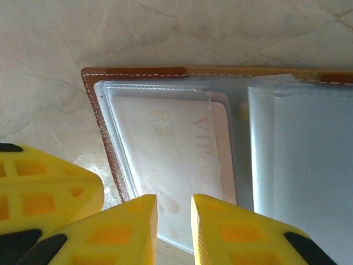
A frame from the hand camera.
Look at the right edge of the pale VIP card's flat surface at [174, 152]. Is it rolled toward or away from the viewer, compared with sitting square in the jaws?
Toward.
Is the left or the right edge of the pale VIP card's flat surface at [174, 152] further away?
Left.
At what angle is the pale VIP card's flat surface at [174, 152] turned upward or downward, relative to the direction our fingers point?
Down by 1 deg.
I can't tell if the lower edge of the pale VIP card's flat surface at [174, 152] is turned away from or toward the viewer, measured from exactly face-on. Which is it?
Away.
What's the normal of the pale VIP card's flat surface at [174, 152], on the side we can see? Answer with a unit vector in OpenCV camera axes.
x=-0.53, y=0.45, z=-0.72
